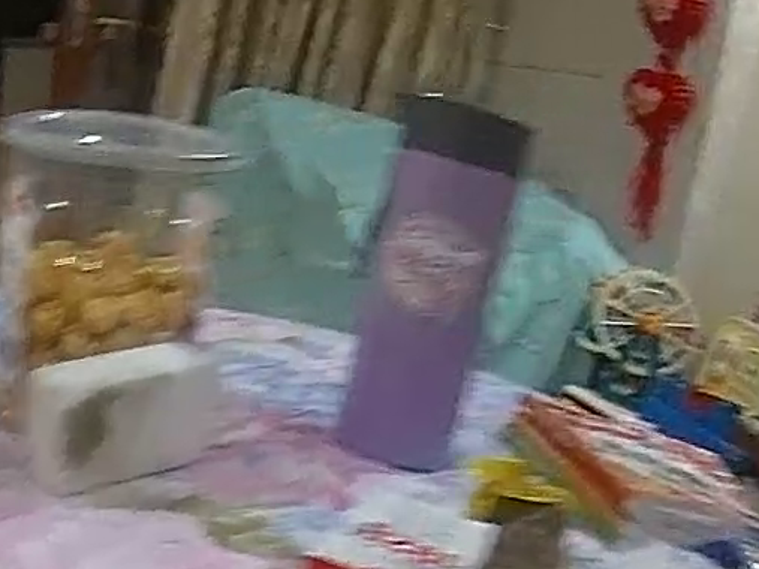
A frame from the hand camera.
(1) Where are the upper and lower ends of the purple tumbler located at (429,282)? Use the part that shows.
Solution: (472,104) and (380,463)
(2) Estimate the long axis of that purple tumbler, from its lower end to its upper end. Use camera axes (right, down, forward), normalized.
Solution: [0.25, -0.96, -0.11]
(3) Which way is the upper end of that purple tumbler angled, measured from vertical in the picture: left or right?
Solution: right
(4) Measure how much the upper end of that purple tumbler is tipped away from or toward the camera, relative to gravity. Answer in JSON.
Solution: {"direction": "away", "degrees": 1}
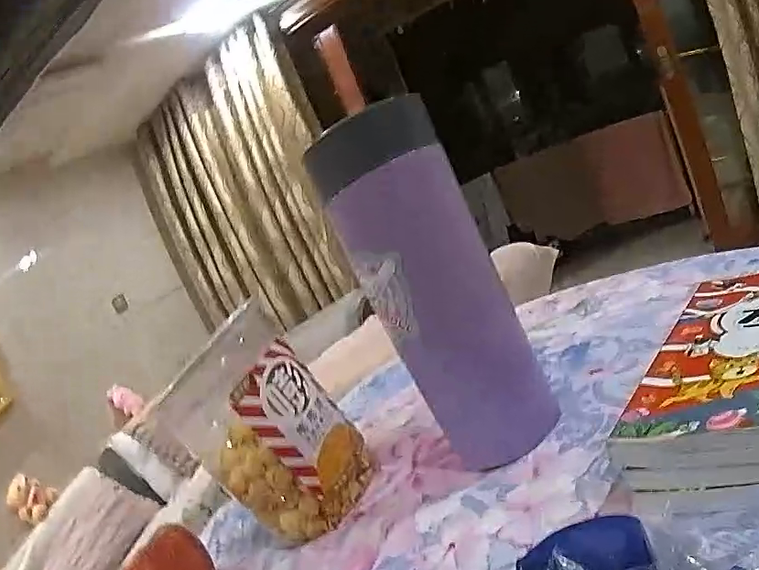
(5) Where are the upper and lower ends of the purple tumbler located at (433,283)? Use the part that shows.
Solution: (355,112) and (522,457)
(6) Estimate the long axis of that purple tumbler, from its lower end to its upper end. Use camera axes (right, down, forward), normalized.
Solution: [-0.49, -0.87, -0.03]
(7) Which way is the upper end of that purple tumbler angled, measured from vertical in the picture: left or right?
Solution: left
